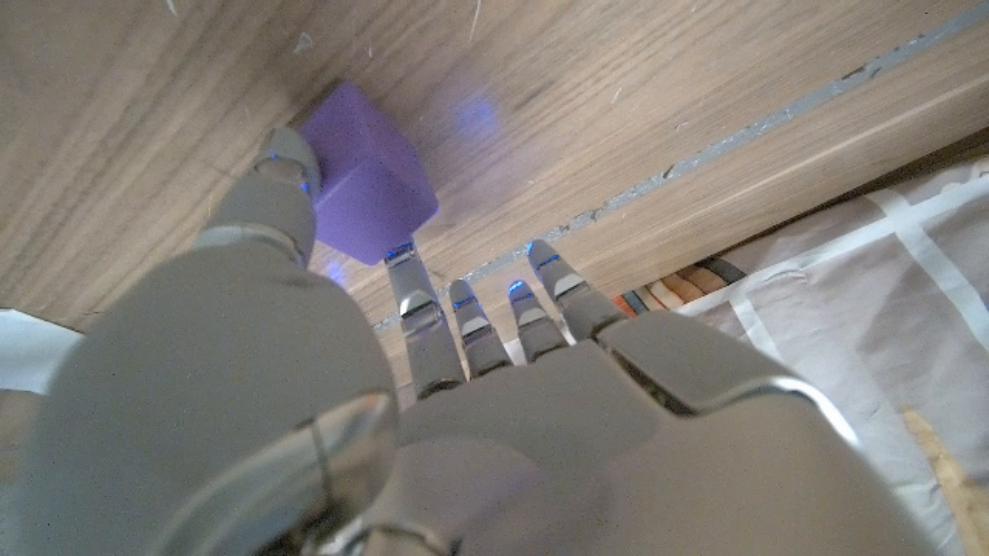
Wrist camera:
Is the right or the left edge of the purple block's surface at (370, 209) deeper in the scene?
the right edge

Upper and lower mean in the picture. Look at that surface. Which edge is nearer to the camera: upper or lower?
the upper edge

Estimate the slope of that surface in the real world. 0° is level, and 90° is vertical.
13 degrees

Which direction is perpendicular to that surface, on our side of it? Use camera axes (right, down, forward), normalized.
[0.36, 0.75, -0.55]

